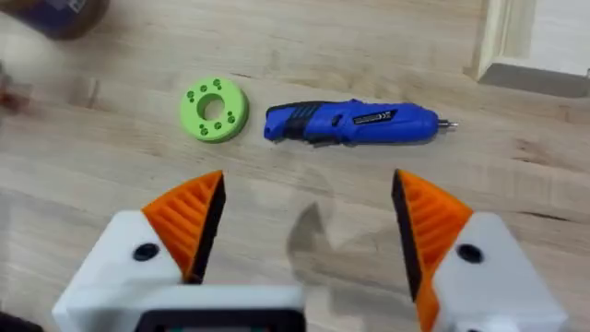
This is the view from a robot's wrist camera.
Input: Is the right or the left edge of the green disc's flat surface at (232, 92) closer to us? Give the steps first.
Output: Normal (right, down, forward): x=-0.14, y=-0.20, z=-0.97
Result: the right edge
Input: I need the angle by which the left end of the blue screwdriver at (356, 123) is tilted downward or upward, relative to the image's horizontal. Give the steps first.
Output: Ends: left (264, 119); right (457, 127)
Result: upward by 3°
